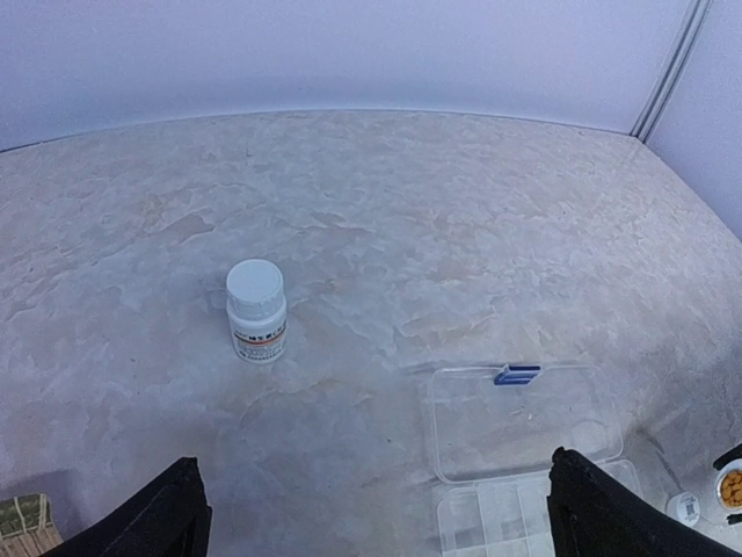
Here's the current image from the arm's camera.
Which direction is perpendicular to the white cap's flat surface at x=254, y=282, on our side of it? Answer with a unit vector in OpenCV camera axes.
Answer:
(0.15, -0.62, -0.77)
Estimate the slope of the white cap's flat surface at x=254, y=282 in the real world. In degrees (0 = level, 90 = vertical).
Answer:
3°.
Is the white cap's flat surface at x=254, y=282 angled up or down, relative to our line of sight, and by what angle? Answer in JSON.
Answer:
{"direction": "up", "degrees": 38}
